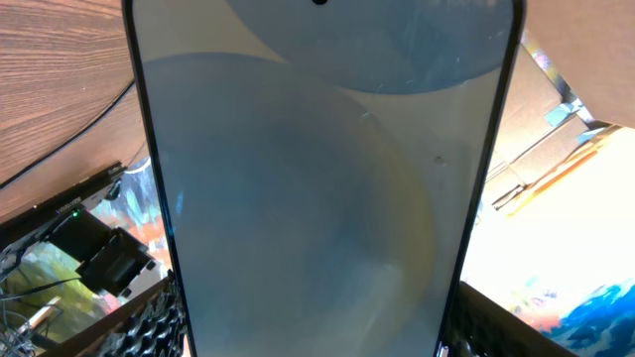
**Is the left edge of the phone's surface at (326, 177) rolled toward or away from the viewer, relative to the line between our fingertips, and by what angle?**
Away from the viewer by 2°.

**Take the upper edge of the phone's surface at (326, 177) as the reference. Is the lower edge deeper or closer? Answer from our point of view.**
Deeper.

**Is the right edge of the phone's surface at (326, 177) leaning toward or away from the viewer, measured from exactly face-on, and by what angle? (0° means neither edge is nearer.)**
Toward the viewer by 1°.

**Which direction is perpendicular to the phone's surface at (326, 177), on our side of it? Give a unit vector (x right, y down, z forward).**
x=-0.04, y=0.34, z=-0.94

